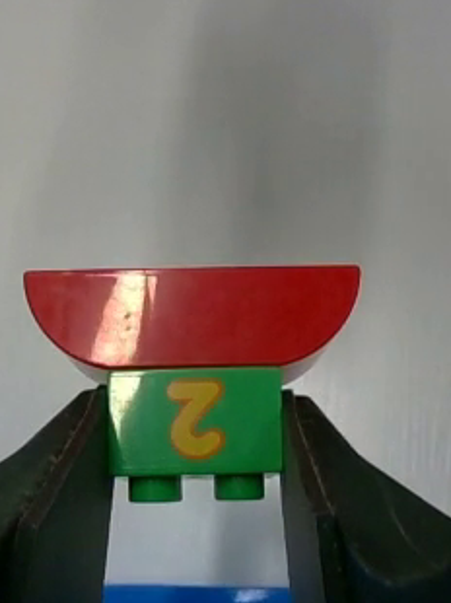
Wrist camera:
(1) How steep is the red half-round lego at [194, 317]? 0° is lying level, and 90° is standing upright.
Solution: 7°
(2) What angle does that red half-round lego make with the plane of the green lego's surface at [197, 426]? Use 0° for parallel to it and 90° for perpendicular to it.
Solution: 0°
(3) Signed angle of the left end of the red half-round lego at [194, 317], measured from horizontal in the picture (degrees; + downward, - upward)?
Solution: -1
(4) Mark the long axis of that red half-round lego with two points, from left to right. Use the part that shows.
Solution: [26, 315] and [358, 319]
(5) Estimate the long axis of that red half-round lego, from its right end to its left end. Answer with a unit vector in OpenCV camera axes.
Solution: (-1.00, -0.01, -0.02)
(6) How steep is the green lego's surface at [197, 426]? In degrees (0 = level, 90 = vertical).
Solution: 12°
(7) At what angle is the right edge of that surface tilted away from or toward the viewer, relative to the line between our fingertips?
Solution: 2° away
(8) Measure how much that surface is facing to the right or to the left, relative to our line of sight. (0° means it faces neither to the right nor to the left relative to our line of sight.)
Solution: 0°
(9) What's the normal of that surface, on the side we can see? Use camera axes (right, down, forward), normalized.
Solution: (0.03, -0.18, -0.98)
